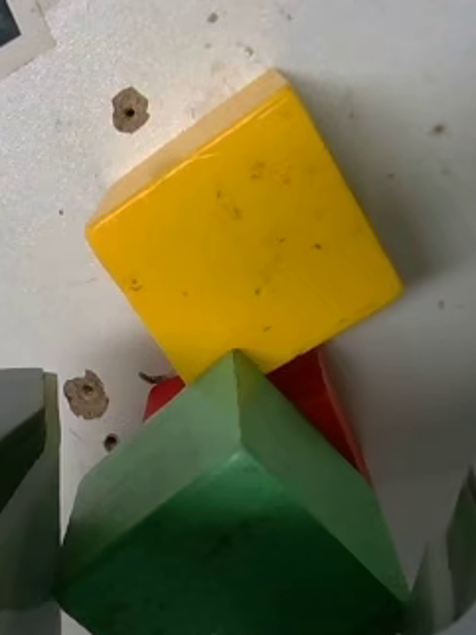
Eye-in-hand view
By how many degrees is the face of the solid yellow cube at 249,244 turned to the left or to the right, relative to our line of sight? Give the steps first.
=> Normal (right, down, forward): (0.06, 0.30, -0.95)
Result: To the right by 4°
